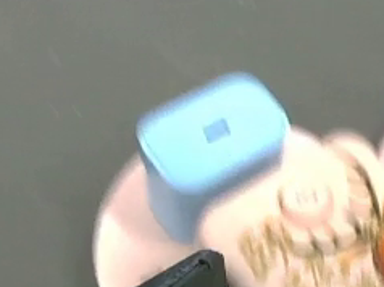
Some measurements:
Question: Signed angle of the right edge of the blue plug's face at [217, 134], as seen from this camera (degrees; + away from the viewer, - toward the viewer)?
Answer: 4

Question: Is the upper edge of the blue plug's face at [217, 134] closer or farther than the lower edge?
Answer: Farther

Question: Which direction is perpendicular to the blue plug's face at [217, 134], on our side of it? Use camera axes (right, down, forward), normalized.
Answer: (0.03, -0.51, -0.86)

